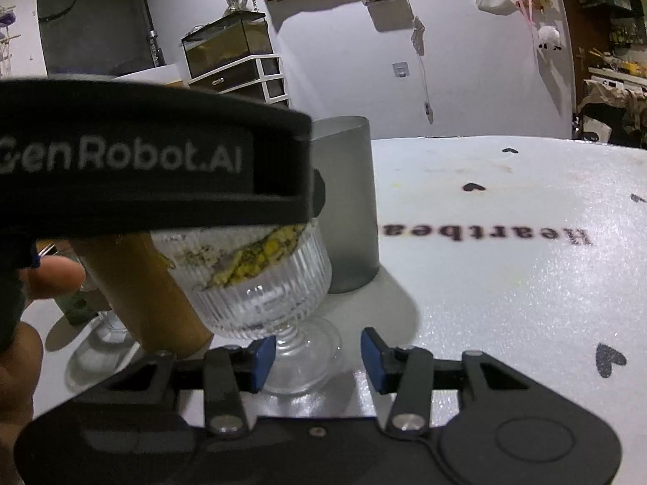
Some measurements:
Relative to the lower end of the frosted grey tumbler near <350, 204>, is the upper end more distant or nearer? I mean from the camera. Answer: nearer
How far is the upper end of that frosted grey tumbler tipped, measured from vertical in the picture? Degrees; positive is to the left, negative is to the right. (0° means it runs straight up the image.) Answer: 4
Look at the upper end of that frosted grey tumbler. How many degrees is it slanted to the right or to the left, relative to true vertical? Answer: 6° to the right
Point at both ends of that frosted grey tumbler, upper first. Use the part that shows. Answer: <342, 116> and <355, 292>
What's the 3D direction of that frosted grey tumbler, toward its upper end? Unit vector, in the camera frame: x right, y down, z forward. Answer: (-0.10, -0.84, -0.53)
